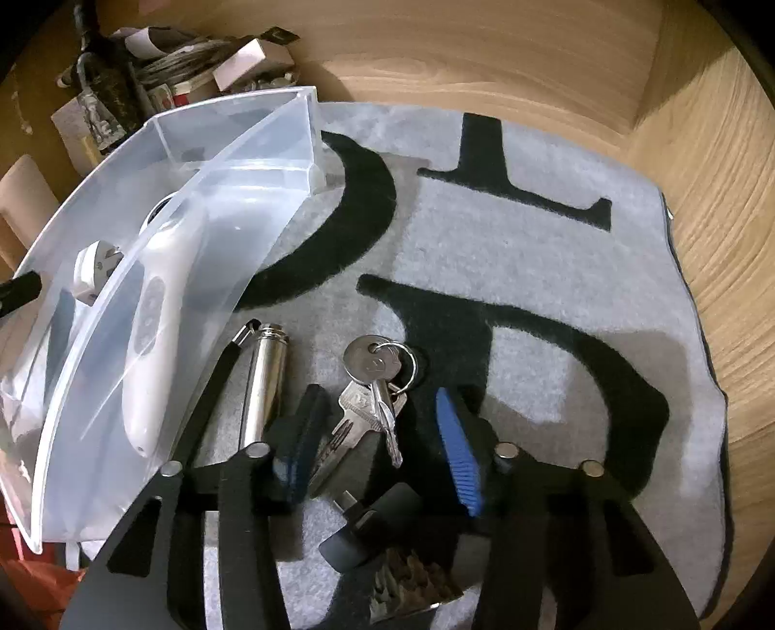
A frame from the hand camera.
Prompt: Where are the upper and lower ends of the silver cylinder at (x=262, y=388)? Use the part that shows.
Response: (x=278, y=325) and (x=250, y=451)

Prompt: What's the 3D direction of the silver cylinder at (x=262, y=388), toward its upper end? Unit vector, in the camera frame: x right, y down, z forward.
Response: x=0.06, y=-0.83, z=0.55

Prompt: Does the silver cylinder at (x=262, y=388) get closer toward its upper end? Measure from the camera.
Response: no

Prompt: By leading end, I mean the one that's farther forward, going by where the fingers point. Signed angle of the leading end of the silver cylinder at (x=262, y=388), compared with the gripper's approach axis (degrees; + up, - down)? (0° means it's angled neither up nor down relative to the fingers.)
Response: 43

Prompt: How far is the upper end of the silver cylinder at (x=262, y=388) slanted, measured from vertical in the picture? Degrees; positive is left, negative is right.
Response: -13

